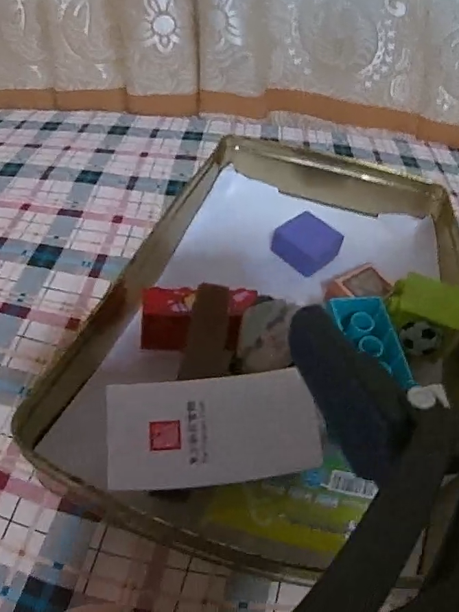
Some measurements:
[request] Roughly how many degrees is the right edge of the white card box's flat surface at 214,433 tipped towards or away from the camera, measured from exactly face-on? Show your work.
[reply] Normal (right, down, forward): [0.06, -0.35, -0.94]
Result: Away from the camera by 2 degrees
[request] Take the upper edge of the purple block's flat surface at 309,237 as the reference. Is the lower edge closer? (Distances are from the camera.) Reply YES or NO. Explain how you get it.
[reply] Normal (right, down, forward): [0.11, -0.60, -0.79]
Result: YES
